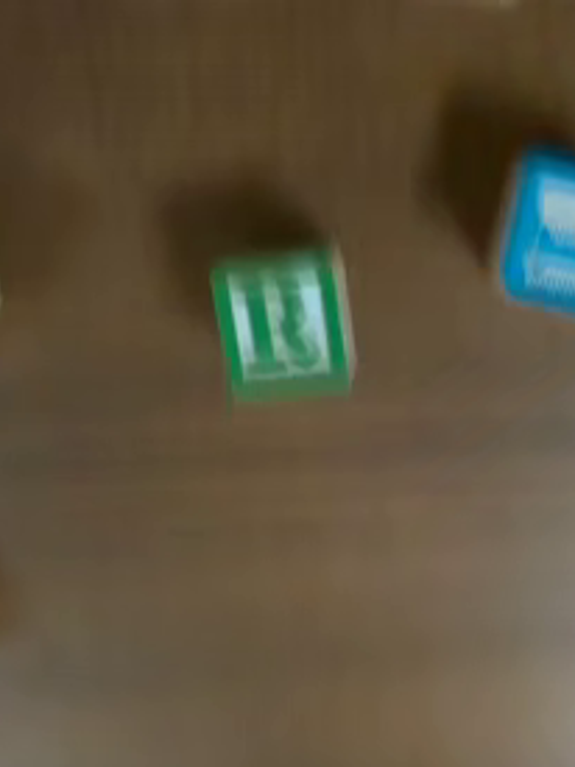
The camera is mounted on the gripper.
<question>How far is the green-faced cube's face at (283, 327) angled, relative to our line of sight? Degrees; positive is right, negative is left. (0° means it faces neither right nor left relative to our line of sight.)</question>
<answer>-8</answer>
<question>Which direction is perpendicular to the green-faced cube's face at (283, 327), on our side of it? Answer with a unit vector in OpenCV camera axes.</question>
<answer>(-0.13, 0.19, -0.97)</answer>
